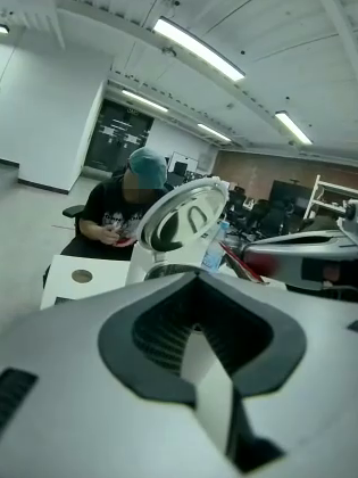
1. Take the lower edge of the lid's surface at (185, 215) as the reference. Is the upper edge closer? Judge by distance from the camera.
Yep
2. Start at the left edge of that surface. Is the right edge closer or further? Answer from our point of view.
Further
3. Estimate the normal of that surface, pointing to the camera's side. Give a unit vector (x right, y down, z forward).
[0.52, 0.74, -0.42]
